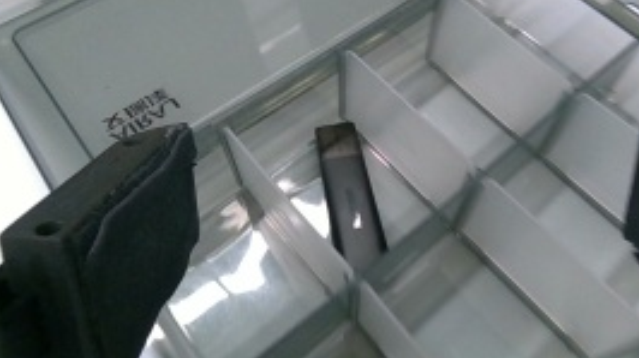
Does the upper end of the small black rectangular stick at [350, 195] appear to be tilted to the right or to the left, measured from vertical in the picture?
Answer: left
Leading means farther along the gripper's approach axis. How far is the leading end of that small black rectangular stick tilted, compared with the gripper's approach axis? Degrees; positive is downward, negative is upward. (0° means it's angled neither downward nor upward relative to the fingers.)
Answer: -44
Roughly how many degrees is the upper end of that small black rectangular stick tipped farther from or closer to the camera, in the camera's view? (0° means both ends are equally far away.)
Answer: 24° farther
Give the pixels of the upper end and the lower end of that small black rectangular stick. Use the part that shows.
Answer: [334, 124] and [367, 268]
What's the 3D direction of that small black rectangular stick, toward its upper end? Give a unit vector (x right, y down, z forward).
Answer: [-0.18, -0.88, 0.44]
